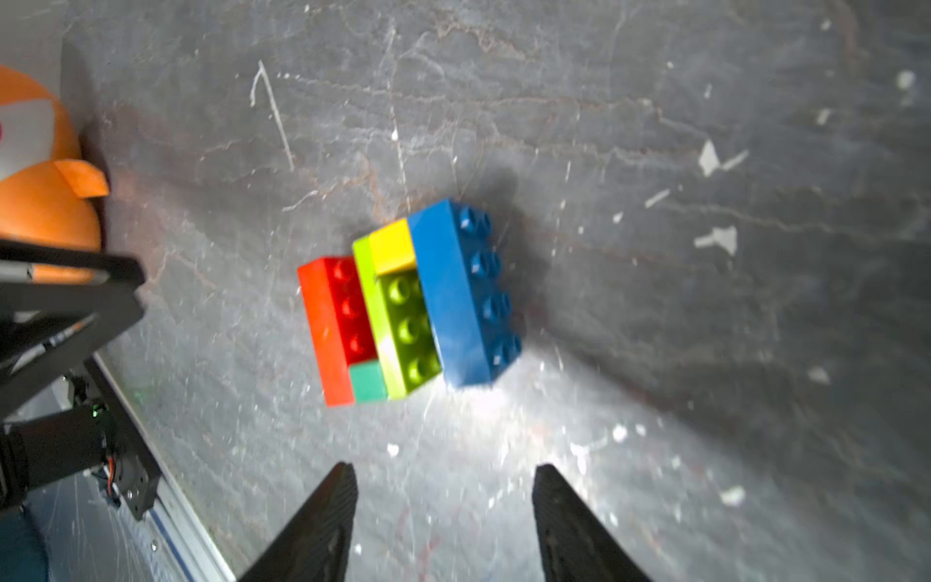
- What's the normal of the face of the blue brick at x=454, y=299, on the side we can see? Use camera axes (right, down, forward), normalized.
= [-0.39, 0.07, -0.92]
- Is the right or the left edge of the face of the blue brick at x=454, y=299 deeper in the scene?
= Left.
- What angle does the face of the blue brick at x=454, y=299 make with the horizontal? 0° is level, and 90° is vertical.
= 2°.
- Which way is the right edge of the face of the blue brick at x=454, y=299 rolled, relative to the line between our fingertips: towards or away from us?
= Towards.
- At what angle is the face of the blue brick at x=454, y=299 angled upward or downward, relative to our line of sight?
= 6° down.
